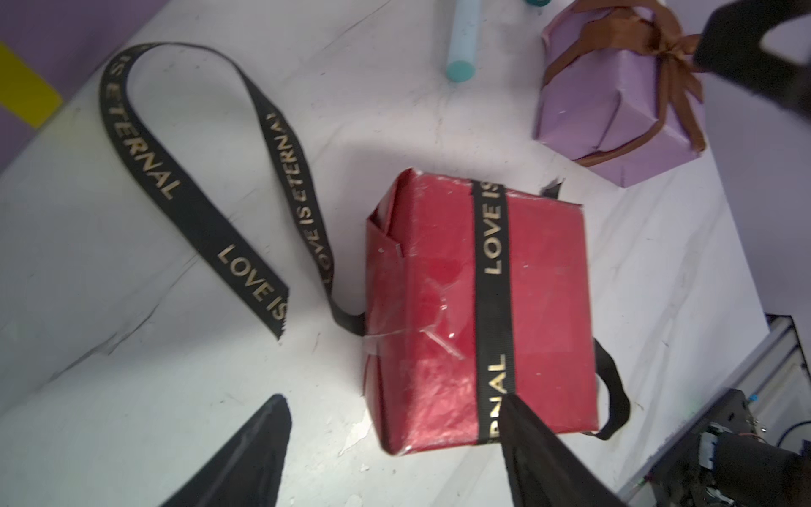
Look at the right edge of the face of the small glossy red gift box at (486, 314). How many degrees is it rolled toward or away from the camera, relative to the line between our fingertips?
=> 20° away from the camera
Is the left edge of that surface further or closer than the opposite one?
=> closer
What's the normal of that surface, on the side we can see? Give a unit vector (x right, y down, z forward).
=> [0.36, -0.14, -0.92]
